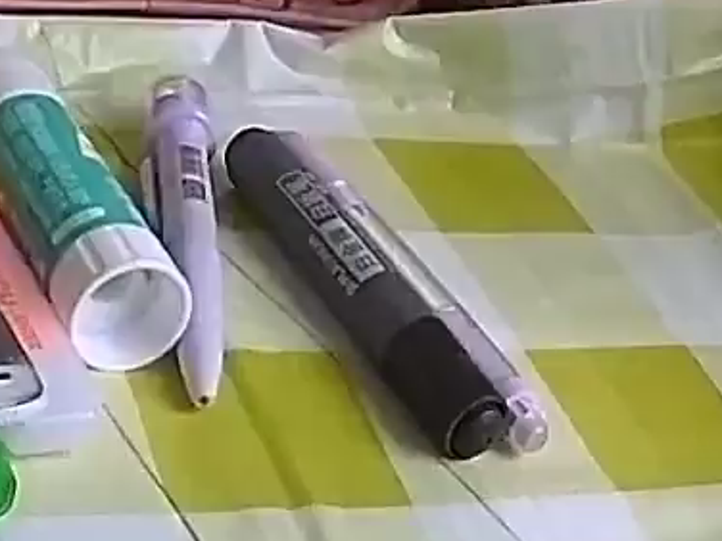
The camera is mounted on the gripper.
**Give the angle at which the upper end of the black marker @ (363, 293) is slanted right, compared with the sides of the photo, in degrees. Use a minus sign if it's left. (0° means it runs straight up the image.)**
-38

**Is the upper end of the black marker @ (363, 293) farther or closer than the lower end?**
farther

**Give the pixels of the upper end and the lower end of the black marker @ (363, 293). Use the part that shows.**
(234, 134) and (485, 456)

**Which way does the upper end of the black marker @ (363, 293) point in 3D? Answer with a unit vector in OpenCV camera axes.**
(-0.48, -0.56, 0.68)

